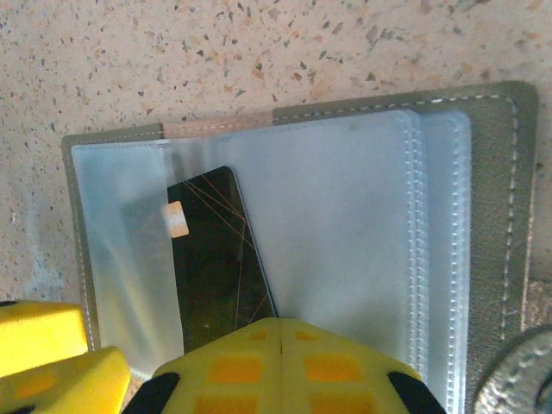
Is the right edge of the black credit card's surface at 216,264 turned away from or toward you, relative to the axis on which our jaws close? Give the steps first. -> Normal (right, down, forward): [-0.53, 0.14, -0.84]
Line between the fingertips: [1.00, -0.01, -0.01]
Result: toward
